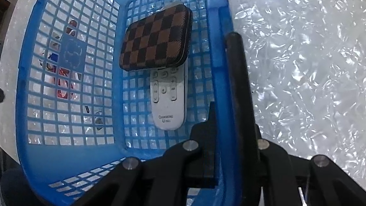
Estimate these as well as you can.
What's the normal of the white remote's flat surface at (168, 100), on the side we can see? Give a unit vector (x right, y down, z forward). x=-0.59, y=-0.01, z=-0.80
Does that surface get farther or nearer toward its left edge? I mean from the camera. Farther.
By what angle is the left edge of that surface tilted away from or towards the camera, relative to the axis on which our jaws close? 25 deg away from the camera.
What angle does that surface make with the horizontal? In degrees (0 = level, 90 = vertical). 16 deg.
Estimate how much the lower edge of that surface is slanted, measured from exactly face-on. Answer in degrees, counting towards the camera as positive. 2
